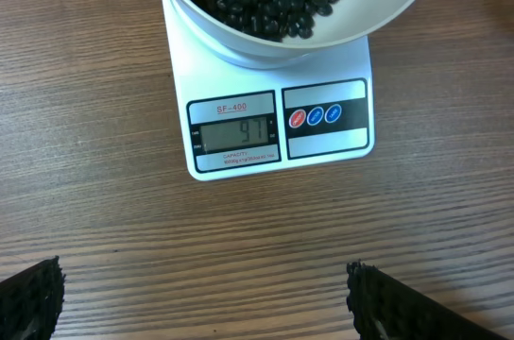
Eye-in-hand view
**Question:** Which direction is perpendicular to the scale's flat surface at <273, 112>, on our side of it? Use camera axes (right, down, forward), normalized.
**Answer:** x=0.20, y=0.15, z=-0.97

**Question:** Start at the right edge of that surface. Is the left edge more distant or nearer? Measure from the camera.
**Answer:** nearer

